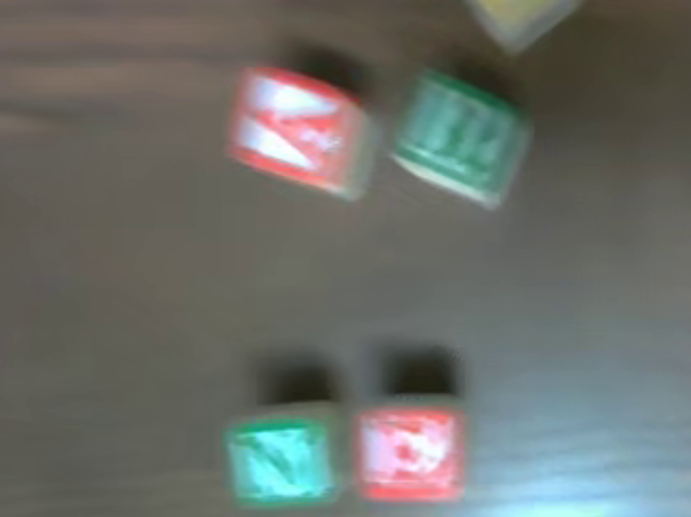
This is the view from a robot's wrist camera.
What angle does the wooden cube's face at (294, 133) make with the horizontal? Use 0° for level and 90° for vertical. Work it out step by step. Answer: Normal (right, down, forward): [-0.30, -0.01, -0.96]
Up: [-0.28, -0.01, -0.96]
Result: 1°.
